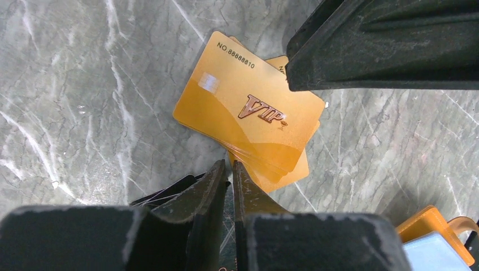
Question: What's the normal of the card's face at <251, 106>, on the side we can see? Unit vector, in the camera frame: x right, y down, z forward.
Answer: x=0.31, y=0.17, z=-0.94

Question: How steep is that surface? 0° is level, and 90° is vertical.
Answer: 2 degrees.

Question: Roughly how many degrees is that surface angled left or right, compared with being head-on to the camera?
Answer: Right by 21 degrees.

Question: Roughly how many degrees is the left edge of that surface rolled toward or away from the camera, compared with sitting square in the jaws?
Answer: Toward by 18 degrees.

